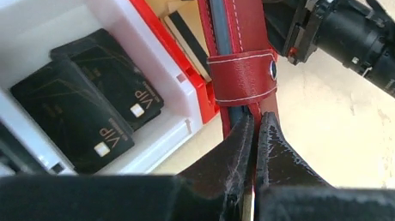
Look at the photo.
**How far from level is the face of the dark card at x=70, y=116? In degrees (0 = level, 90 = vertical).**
17°

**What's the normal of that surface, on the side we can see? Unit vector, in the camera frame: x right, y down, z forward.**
[0.05, -0.02, -1.00]

